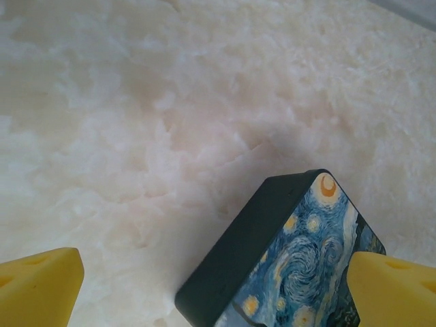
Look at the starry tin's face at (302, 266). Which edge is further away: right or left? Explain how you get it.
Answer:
Normal (right, down, forward): x=0.46, y=-0.11, z=-0.88
Result: The right edge
